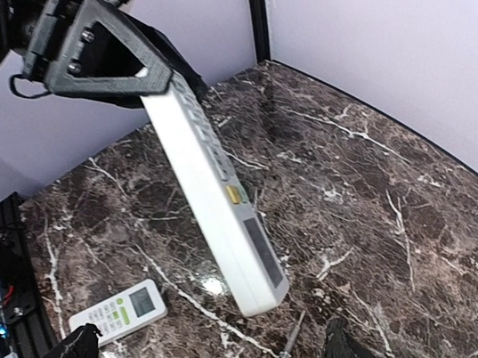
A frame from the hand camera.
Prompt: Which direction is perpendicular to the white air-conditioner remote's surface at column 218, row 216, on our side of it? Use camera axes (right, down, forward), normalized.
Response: (-0.25, -0.11, -0.96)

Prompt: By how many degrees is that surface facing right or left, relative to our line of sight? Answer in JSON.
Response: {"direction": "left", "degrees": 19}

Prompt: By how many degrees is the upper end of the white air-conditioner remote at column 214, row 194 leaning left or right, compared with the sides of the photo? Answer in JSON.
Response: {"direction": "left", "degrees": 26}

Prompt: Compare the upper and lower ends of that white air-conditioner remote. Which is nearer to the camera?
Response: The lower end.

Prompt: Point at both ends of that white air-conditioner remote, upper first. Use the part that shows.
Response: column 159, row 81 and column 270, row 309

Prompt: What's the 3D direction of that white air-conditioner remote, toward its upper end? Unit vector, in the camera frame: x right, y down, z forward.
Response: (-0.45, -0.87, 0.21)

